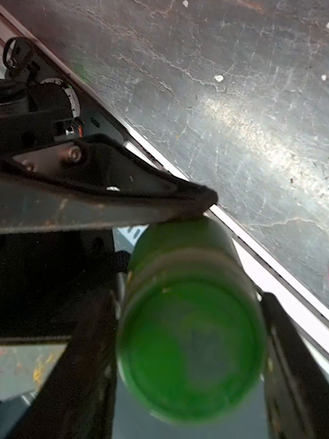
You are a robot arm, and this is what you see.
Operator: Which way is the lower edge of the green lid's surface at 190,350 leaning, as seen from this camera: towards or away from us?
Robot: away
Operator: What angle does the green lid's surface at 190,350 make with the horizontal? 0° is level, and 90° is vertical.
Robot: 28 degrees
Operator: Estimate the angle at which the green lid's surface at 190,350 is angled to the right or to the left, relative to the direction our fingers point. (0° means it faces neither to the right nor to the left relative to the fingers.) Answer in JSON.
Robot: {"direction": "none", "degrees": 0}
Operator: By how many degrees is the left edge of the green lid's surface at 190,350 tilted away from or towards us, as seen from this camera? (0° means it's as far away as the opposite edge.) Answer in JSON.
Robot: {"direction": "none", "degrees": 0}
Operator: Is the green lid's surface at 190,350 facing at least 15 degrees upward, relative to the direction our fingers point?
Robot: yes
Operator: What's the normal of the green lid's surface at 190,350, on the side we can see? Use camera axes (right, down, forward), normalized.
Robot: (-0.07, 0.29, -0.96)
